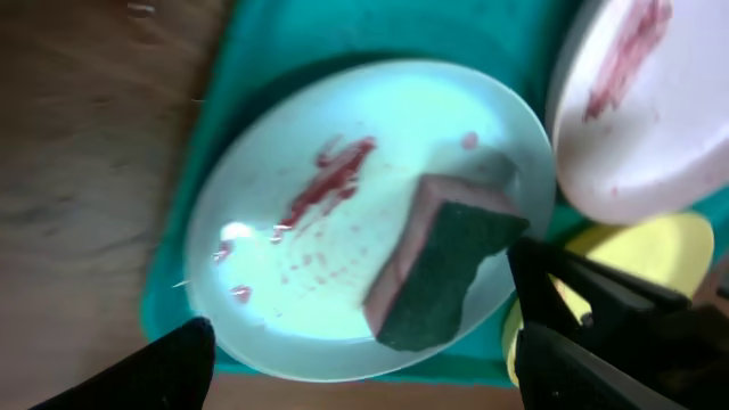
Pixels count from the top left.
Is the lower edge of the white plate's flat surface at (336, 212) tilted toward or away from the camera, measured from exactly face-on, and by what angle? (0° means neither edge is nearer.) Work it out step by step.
Normal (right, down, forward): [0.29, 0.51, -0.81]
Result: Away from the camera by 32°.
